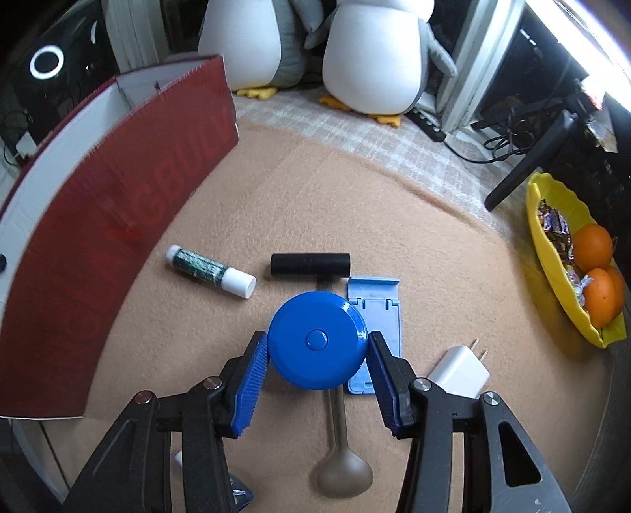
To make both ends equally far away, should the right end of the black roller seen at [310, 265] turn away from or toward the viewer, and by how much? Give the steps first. Ends: right [350, 266]; left [270, 264]
Axis, left to right (right, down, forward): x=1.00, y=0.02, z=-0.01
Result: turn it 2 degrees away from the viewer
